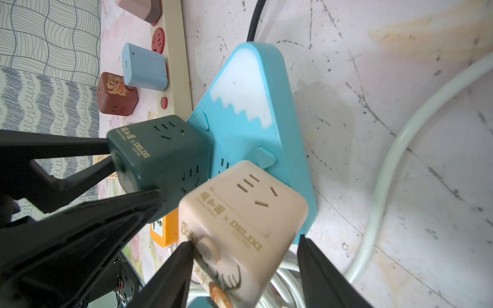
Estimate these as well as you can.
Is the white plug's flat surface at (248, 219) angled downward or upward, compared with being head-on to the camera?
upward
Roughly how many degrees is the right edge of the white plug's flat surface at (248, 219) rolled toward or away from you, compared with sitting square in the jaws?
away from me by 11°
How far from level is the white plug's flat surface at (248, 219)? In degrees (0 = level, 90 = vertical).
71°
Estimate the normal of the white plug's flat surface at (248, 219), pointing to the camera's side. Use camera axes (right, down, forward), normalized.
x=0.21, y=-0.78, z=-0.59
